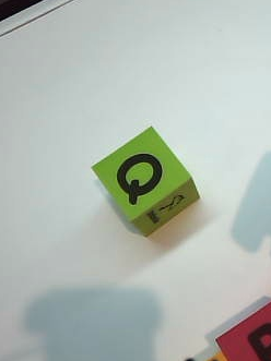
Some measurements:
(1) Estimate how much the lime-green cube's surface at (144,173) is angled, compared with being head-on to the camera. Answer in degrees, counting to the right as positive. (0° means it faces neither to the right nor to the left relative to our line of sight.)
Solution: -14
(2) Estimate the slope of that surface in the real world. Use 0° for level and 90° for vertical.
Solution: 1°
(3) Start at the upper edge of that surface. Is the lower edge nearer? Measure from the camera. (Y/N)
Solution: Y
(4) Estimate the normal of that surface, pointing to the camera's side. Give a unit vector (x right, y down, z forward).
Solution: [-0.24, -0.31, -0.92]
